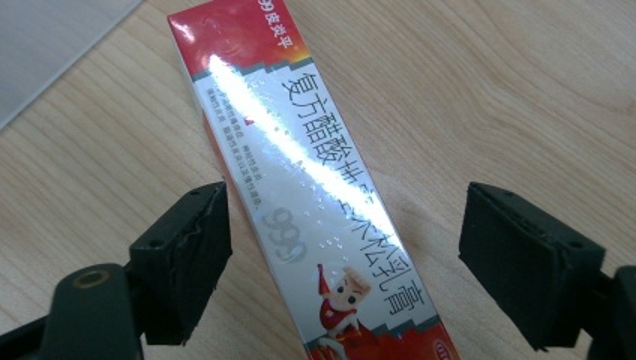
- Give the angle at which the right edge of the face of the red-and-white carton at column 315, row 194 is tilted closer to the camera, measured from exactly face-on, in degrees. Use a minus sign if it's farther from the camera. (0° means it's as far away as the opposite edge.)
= -2
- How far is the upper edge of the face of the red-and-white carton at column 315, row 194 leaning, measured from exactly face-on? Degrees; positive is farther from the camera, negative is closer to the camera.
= 8
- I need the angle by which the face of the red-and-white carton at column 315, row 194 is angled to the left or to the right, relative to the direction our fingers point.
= 2 deg right
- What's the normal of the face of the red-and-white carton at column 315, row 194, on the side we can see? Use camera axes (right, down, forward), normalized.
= (0.05, -0.17, -0.98)
